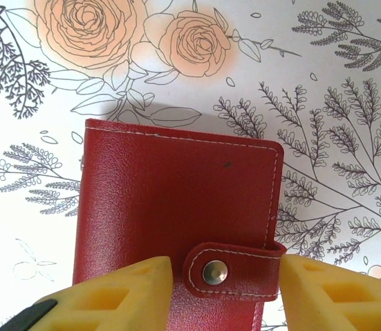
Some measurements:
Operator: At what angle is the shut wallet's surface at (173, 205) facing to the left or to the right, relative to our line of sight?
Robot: 4 degrees left.
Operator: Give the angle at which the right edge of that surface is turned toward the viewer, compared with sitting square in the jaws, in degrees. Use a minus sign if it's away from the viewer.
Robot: -6
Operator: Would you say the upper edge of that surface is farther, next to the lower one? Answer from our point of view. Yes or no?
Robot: No.
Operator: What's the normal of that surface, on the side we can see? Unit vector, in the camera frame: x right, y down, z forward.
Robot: x=-0.01, y=0.11, z=-0.99
